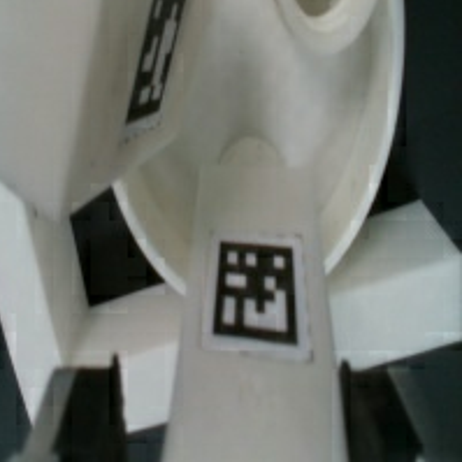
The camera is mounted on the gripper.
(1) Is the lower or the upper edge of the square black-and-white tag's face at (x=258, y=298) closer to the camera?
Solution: The lower edge.
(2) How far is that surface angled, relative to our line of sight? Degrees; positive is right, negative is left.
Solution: -3
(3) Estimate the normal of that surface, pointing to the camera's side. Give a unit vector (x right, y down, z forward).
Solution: (-0.09, -0.70, -0.71)
